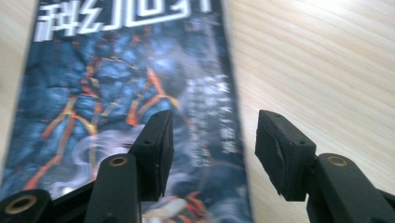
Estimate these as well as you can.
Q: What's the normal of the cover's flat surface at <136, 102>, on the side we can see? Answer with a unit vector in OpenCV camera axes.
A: (-0.11, -0.28, -0.95)
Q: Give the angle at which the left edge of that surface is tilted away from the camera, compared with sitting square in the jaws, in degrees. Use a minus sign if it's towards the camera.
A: 7
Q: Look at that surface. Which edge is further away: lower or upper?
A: the upper edge
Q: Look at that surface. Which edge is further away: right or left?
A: the left edge
